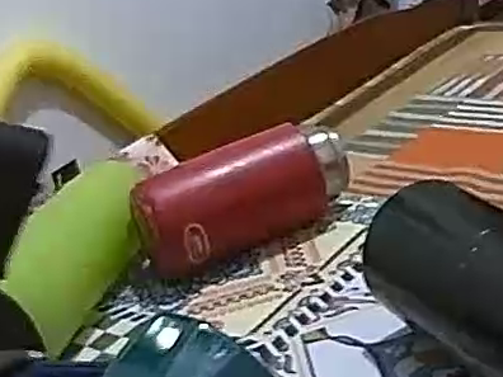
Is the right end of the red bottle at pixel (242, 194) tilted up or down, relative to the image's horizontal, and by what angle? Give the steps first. Ends: right (345, 150); left (141, 239)
Result: Up by 23°.
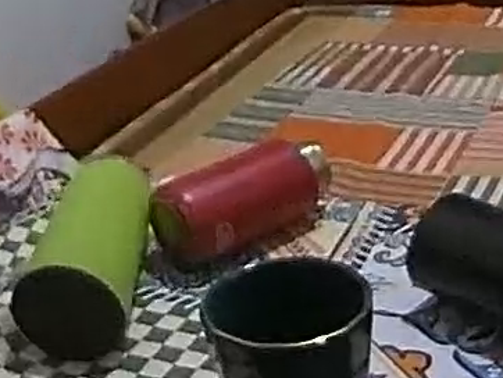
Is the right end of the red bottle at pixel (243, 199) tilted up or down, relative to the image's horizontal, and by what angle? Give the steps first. Ends: right (329, 162); left (156, 234)
Result: Up by 23°.
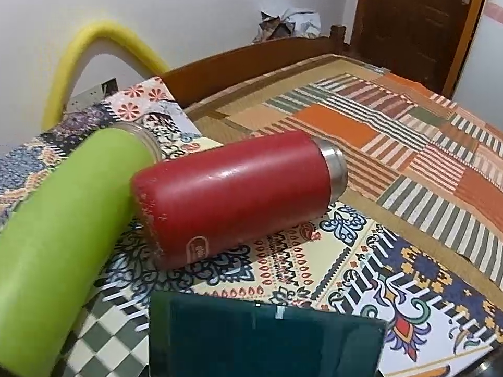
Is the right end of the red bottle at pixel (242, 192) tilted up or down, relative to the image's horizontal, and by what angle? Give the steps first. Ends: right (345, 159); left (142, 231)
Result: Up by 19°.
